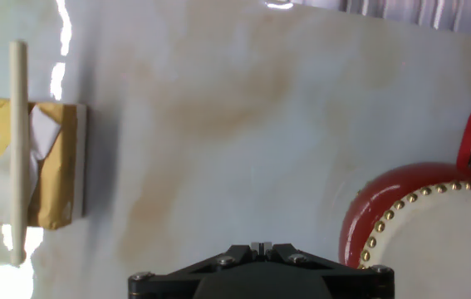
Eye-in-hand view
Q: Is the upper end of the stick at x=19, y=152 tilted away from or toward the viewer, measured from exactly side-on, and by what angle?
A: Toward by 5 deg.
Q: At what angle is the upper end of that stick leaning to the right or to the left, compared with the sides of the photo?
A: 0 deg.
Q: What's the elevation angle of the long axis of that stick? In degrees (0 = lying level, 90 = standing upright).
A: 2 deg.
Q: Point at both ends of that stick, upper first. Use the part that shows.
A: x=19, y=40 and x=20, y=264
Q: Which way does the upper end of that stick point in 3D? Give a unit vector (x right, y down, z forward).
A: (0.03, -1.00, -0.07)
